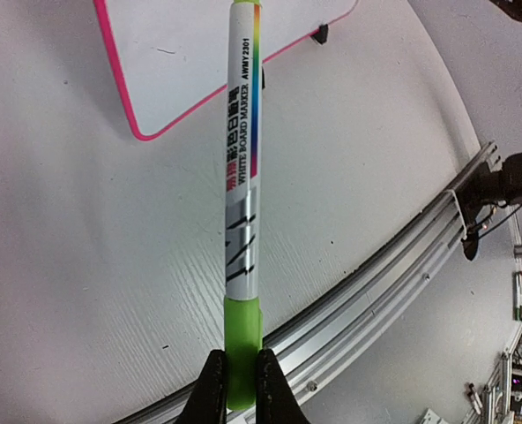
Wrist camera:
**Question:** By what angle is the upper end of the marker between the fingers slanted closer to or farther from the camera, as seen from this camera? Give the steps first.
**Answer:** Ends: upper (245, 0); lower (241, 409)
Axis, lower to upper (right, down, forward): (0.01, -1.00, -0.03)
Result: closer to the camera by 1 deg

